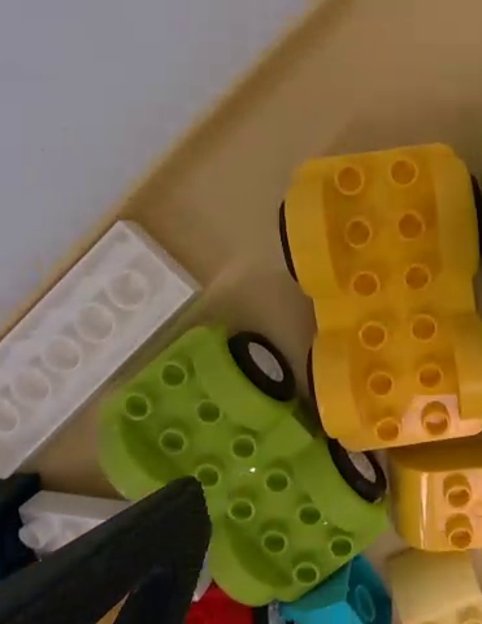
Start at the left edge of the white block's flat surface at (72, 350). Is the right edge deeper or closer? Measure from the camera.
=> closer
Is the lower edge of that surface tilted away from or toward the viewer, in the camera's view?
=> away
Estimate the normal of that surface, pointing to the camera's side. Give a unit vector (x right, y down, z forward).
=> [-0.35, 0.15, -0.92]
